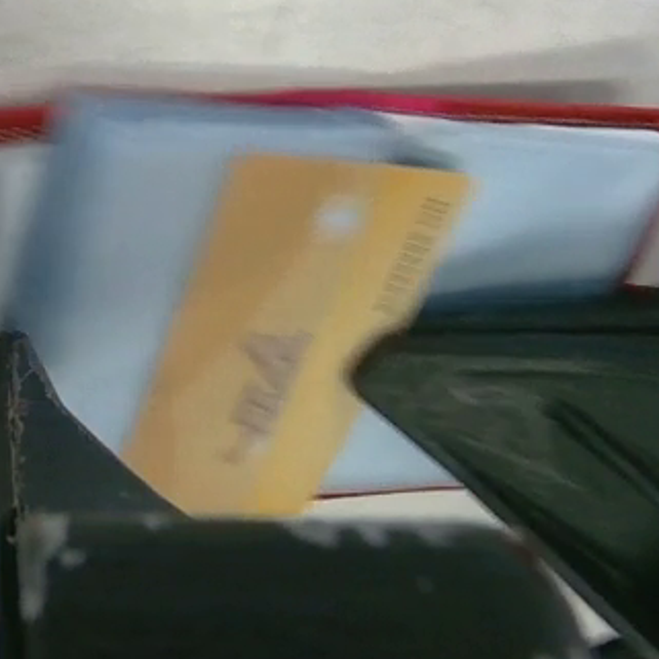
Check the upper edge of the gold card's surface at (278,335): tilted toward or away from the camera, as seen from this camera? toward
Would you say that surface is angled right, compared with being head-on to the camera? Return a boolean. true
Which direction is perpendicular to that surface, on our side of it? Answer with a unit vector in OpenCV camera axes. [0.52, 0.58, -0.63]
